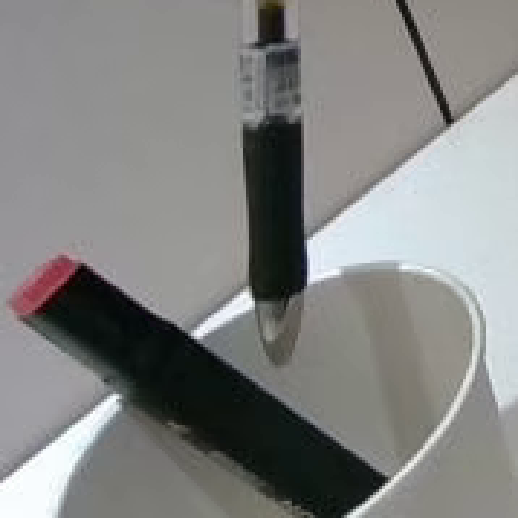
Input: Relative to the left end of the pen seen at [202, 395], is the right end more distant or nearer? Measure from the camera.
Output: more distant
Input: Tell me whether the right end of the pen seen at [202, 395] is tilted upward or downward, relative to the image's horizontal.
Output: downward
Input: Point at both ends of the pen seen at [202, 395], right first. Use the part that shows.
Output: [367, 504] and [27, 281]
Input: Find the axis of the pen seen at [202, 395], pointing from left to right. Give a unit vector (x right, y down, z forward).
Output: [0.76, 0.62, 0.18]
